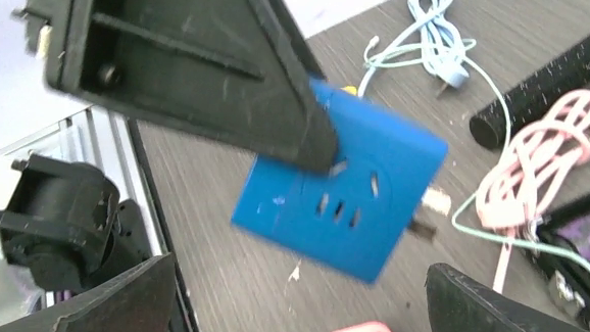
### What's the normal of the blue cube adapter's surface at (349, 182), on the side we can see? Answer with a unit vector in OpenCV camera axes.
[-0.10, 0.19, -0.98]

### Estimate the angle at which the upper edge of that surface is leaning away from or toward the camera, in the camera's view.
13 deg toward

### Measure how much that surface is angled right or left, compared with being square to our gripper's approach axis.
5 deg left

